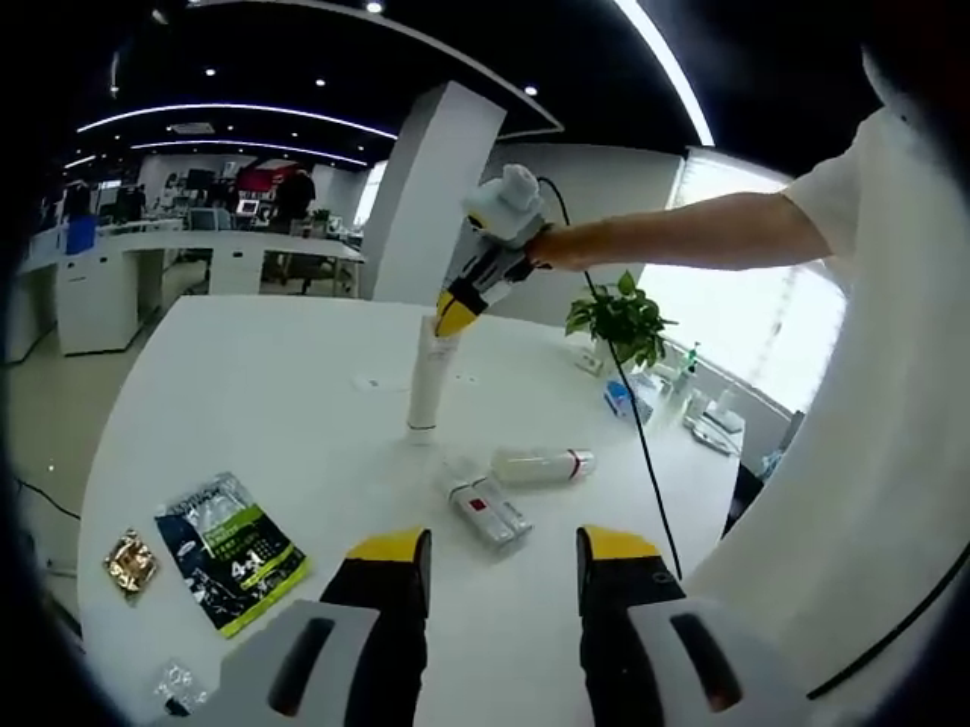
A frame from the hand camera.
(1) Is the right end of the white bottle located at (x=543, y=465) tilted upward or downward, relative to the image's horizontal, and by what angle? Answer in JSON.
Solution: {"direction": "up", "degrees": 2}
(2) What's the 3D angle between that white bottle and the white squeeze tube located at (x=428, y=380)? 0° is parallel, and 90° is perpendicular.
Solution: 90 deg
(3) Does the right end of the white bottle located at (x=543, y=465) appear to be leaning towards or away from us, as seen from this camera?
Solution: away
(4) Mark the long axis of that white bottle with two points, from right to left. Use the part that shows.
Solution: (x=595, y=463) and (x=491, y=467)
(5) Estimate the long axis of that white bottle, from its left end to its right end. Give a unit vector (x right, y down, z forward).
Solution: x=0.93, y=0.12, z=0.36
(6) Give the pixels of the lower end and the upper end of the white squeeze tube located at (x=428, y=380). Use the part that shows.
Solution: (x=416, y=443) and (x=442, y=317)
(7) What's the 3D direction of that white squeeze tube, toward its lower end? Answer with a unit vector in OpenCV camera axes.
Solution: x=-0.26, y=0.90, z=0.36
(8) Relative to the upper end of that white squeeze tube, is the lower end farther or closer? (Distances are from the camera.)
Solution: farther
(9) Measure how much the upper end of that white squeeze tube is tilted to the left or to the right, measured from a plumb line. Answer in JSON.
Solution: {"direction": "left", "degrees": 3}
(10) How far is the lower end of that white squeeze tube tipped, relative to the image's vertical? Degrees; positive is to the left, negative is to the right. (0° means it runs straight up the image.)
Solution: 11
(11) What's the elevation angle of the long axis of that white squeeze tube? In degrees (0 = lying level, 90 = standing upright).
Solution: 87 deg
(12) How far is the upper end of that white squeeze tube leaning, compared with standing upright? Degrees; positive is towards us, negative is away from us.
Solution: 1
